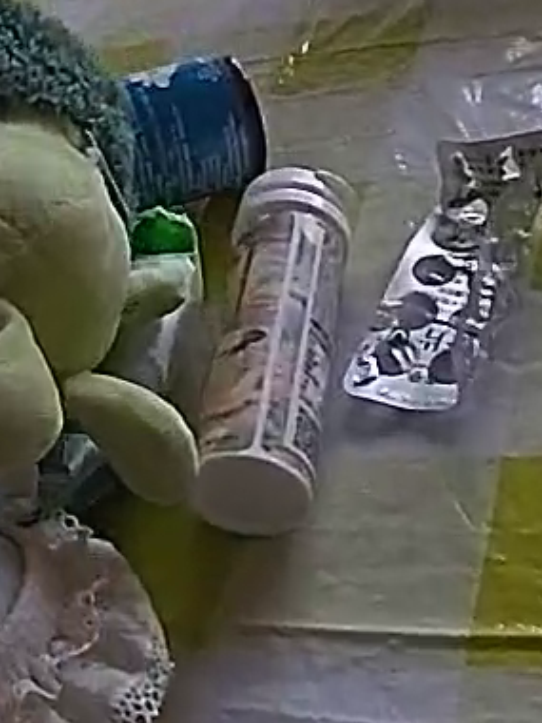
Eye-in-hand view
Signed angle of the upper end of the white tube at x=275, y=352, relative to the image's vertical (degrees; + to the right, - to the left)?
9

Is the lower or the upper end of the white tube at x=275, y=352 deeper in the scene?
upper

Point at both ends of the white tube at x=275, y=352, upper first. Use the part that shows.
x=305, y=168 and x=247, y=537

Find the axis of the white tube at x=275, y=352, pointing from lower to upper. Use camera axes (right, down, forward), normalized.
[0.12, -0.72, 0.68]

